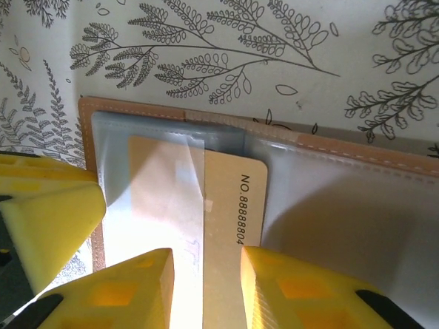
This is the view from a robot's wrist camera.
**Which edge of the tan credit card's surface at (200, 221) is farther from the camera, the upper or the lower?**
The lower edge

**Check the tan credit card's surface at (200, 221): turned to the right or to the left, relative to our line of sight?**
To the left

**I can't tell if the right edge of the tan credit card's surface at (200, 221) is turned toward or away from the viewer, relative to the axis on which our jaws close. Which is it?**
Toward the viewer

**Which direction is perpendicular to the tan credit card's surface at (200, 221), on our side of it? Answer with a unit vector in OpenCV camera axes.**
x=-0.42, y=0.32, z=-0.85

